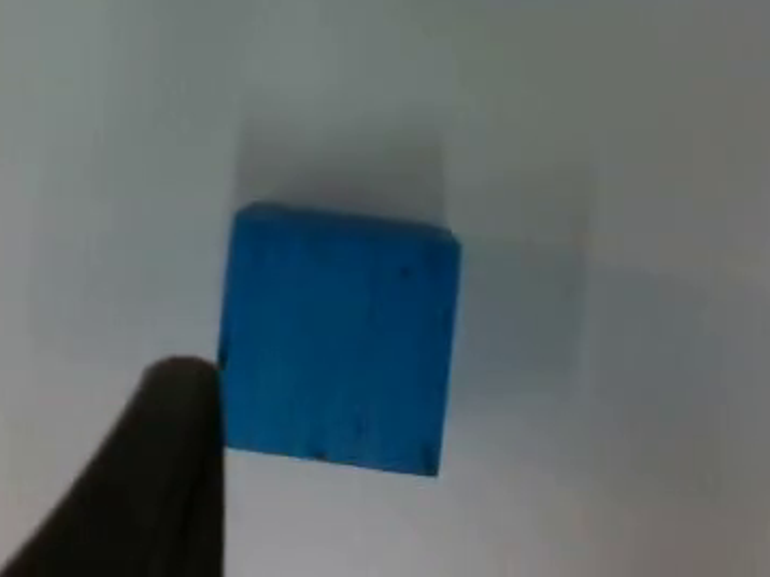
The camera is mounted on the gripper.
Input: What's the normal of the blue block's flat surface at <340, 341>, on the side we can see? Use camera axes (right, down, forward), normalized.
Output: [0.03, 0.09, -1.00]
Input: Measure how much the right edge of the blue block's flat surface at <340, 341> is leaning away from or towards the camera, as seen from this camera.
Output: 0 degrees
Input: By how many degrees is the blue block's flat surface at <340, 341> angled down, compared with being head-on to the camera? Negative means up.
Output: 7
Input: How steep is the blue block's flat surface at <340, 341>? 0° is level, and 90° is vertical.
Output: 1 degree
